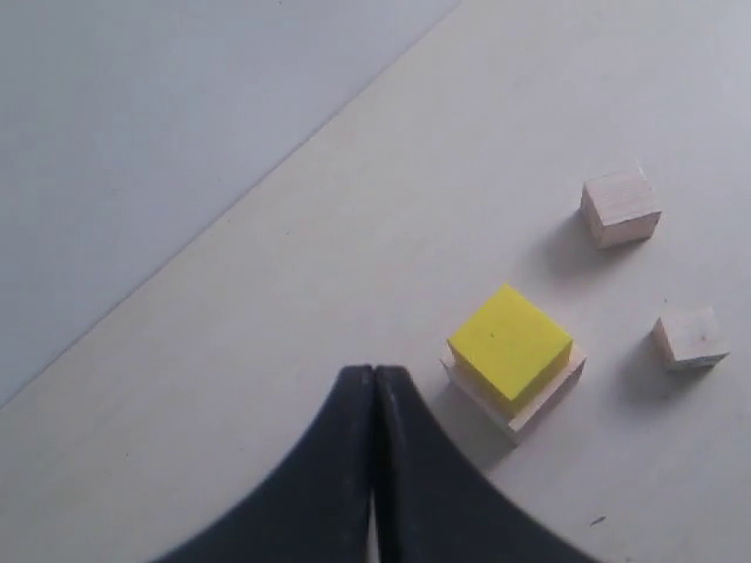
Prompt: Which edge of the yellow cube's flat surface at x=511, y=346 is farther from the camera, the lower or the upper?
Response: Upper.

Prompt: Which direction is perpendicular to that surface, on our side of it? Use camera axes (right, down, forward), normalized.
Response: [-0.22, -0.38, -0.90]

